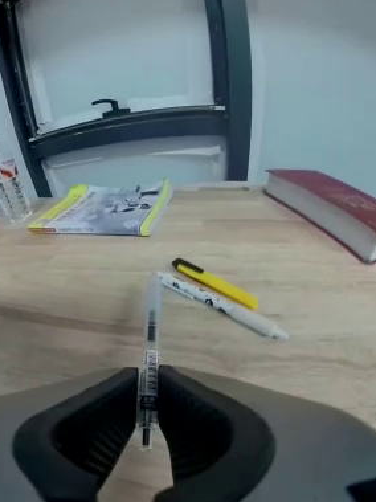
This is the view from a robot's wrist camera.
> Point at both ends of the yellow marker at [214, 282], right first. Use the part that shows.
[258, 305] and [172, 261]
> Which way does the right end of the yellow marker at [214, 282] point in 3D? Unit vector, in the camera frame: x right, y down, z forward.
x=0.82, y=0.37, z=-0.44
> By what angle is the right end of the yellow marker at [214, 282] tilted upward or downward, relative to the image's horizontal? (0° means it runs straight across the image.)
down by 27°
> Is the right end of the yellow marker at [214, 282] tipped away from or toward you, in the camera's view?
toward
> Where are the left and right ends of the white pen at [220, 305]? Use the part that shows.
[157, 275] and [288, 337]
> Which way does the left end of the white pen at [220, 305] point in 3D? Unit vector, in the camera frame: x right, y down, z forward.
x=-0.85, y=-0.30, z=0.44
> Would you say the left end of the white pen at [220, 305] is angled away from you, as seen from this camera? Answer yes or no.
yes
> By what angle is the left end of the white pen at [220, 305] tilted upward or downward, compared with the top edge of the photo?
up by 25°
